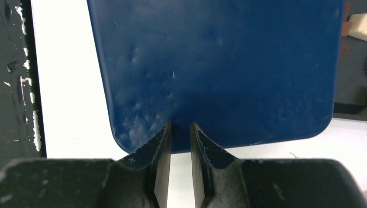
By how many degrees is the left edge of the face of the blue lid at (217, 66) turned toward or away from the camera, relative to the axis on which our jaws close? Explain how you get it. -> Normal (right, down, forward): x=0.08, y=0.21, z=-0.97
Line between the fingertips: x=1.00, y=0.00, z=0.00
Result: 5 deg toward the camera
